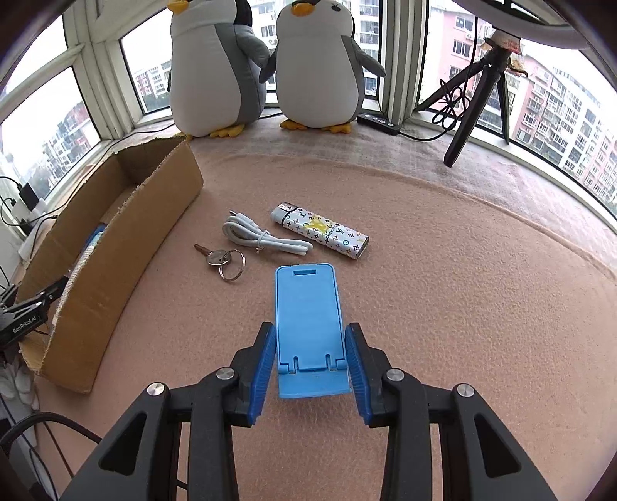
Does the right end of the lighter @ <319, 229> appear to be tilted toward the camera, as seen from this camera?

Yes.

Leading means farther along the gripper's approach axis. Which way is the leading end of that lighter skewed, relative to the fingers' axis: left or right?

Left.

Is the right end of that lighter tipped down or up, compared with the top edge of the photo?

Down.

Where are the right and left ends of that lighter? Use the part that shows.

<364, 250> and <273, 208>

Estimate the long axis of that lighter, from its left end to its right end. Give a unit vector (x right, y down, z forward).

x=0.83, y=0.42, z=-0.37

